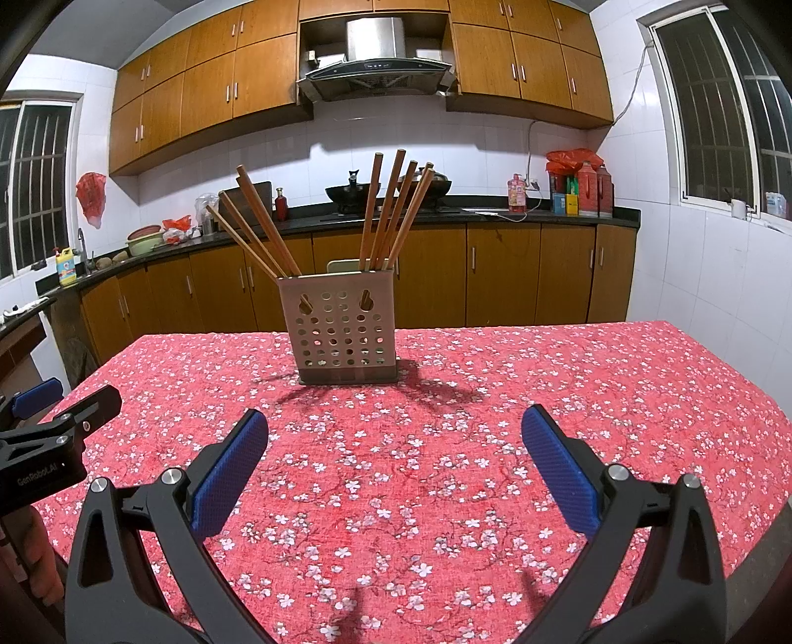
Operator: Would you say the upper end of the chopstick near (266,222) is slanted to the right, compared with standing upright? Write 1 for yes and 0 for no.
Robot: 0
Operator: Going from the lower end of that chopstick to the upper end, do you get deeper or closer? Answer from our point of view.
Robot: Closer
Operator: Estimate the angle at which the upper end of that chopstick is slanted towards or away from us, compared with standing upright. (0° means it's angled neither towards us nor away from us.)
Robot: 12° towards
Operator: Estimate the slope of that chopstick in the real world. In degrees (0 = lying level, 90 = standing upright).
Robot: 65°
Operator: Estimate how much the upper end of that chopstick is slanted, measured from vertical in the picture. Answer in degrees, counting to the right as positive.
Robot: -29
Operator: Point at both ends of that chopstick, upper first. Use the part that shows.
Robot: (236,167) and (298,277)
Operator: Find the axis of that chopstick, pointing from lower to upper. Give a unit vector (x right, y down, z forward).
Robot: x=-0.31, y=-0.69, z=-0.65
